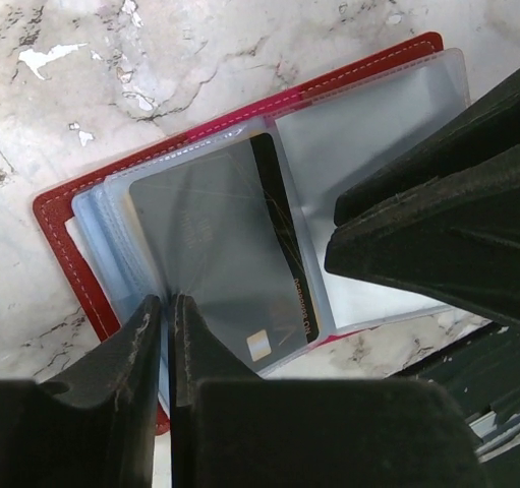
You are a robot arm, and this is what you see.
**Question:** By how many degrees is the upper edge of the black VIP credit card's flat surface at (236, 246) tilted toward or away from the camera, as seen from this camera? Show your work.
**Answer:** Normal (right, down, forward): (0.44, 0.18, -0.88)
Result: toward by 12°

